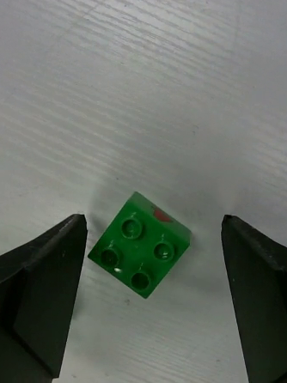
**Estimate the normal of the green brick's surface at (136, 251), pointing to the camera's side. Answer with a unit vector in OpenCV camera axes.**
(-0.10, 0.17, -0.98)

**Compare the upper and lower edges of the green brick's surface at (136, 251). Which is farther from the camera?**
the lower edge

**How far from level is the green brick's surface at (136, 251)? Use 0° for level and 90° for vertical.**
3 degrees

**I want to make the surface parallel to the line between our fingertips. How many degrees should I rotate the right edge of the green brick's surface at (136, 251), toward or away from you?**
turn it away from me by 3 degrees

